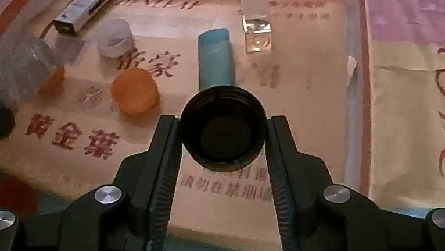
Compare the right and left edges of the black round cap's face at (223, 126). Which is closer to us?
Right.
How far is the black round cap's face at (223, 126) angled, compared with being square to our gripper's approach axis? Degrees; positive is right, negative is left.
-11
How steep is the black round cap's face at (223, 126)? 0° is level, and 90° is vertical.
26°.
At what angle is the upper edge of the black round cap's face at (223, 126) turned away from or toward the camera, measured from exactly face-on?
Away by 5°.
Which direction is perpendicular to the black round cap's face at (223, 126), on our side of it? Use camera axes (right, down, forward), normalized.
x=-0.16, y=-0.09, z=-0.98
